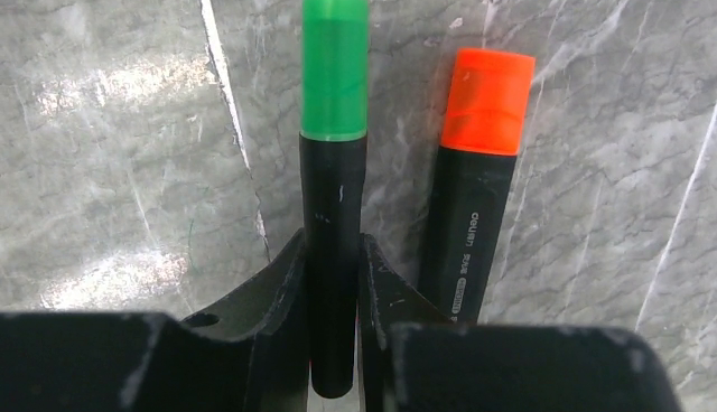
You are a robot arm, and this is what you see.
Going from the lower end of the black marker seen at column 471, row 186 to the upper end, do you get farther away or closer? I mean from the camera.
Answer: closer
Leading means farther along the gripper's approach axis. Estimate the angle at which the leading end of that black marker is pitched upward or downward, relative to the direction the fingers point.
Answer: 53° up
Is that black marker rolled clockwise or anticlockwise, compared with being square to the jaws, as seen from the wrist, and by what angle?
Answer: 9° clockwise
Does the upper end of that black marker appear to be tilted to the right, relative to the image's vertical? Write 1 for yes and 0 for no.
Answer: 1
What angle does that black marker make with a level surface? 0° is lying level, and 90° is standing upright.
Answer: 2°
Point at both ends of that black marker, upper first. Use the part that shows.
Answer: column 497, row 51 and column 445, row 318
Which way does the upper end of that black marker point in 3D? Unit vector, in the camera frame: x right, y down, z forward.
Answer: (0.13, -0.95, -0.27)
